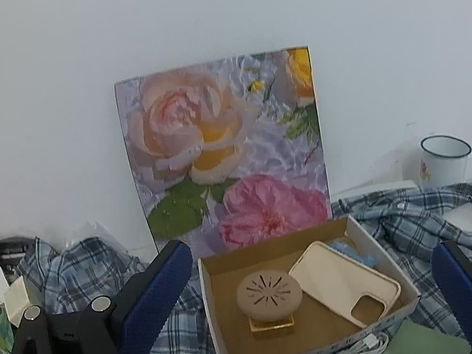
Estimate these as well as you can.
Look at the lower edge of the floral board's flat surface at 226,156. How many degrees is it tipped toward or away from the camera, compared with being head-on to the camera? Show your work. Normal (right, down, forward): x=0.08, y=0.23, z=-0.97
Result: away by 9°
